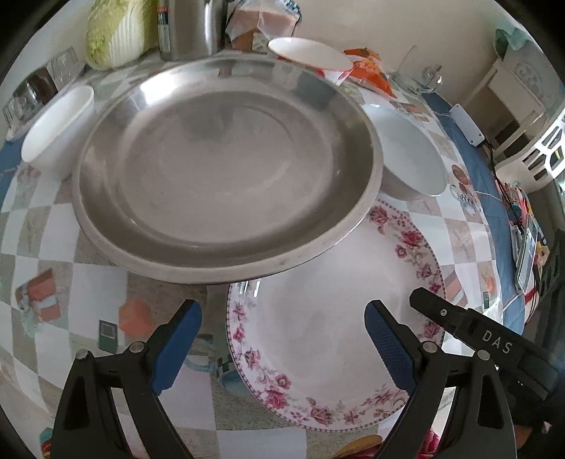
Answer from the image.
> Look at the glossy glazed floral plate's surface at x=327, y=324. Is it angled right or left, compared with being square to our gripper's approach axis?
right
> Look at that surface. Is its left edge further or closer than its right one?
closer
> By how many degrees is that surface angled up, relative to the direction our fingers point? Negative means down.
35
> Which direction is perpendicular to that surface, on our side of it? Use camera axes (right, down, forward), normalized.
(0.20, -0.39, -0.90)
